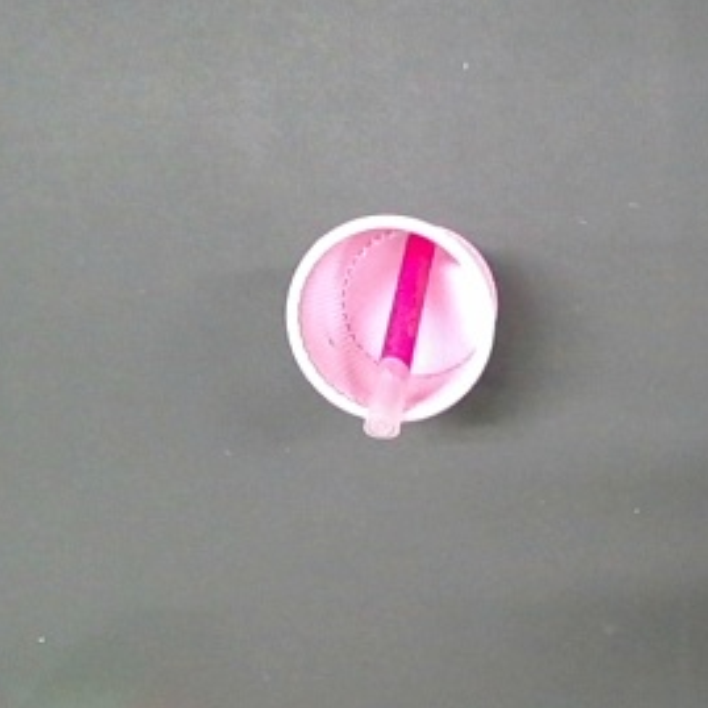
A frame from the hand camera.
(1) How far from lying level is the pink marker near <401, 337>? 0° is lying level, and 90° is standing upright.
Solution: 50 deg
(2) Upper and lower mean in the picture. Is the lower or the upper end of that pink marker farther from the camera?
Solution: the upper end
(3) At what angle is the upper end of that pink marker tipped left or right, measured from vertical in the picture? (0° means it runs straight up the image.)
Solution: 12 deg right
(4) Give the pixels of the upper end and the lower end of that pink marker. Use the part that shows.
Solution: <422, 234> and <380, 438>
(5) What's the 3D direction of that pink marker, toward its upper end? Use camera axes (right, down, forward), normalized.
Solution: [0.18, -0.74, 0.65]
